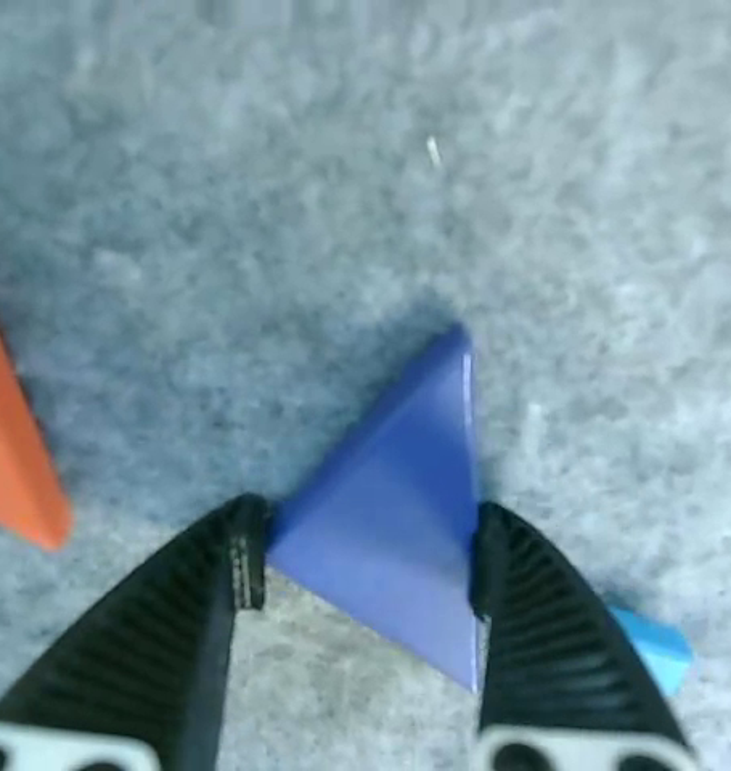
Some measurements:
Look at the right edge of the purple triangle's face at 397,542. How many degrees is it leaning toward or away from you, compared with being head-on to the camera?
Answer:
0 degrees
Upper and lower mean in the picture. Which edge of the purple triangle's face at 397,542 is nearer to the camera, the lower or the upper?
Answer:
The upper edge
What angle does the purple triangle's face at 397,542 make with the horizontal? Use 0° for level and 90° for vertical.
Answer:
3 degrees
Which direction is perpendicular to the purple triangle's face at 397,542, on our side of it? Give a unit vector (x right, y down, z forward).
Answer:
(-0.03, 0.45, -0.89)
